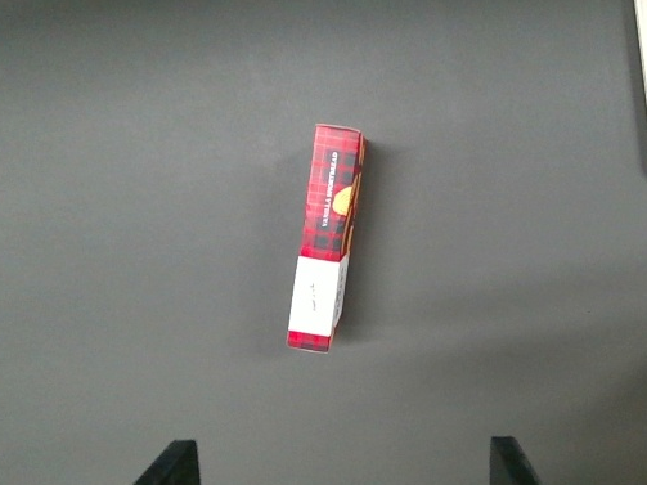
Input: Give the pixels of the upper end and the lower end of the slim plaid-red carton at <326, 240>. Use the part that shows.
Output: <342, 127> and <310, 349>
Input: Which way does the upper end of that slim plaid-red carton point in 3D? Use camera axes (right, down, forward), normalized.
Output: x=0.14, y=-0.98, z=-0.16
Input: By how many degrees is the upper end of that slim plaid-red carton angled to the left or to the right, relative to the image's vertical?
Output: 8° right
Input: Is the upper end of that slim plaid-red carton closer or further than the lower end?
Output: closer
